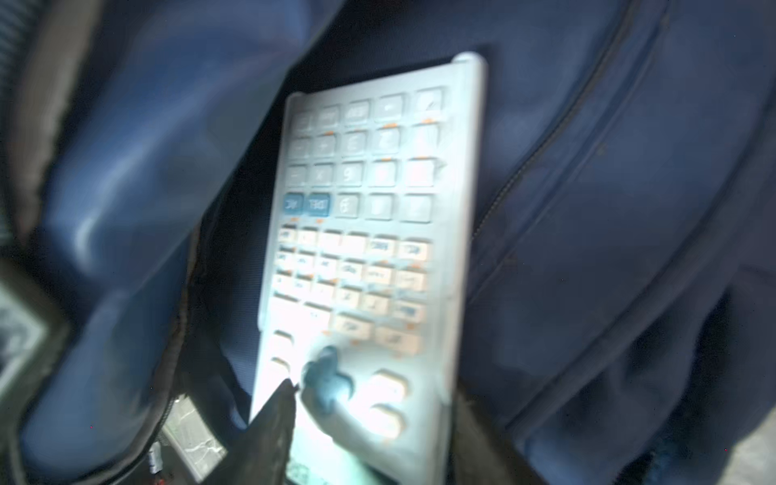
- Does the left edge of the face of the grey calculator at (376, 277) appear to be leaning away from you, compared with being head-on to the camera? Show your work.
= Normal (right, down, forward): [-0.42, -0.09, -0.91]
Result: Yes.
